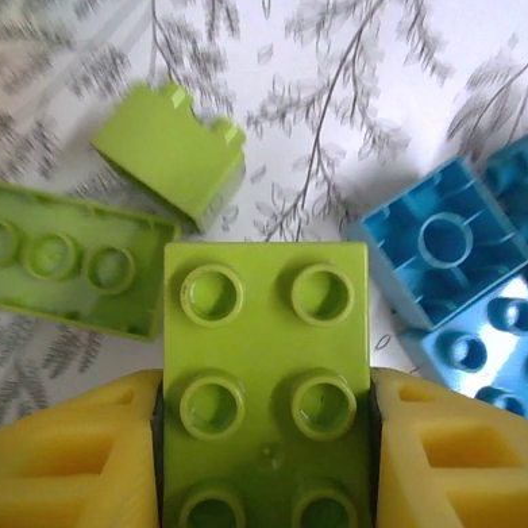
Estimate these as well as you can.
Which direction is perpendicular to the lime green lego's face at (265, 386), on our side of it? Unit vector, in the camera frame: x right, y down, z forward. x=0.05, y=0.01, z=-1.00
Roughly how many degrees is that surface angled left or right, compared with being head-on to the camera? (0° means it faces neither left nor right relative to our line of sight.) Right by 3°.
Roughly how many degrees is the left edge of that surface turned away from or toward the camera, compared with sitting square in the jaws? Toward by 3°.
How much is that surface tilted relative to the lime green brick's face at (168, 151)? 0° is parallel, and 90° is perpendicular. 4°.
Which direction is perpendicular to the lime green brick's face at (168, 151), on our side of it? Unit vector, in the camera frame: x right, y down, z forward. x=0.07, y=-0.06, z=-1.00
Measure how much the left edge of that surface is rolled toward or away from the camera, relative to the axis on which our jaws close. Toward by 4°.
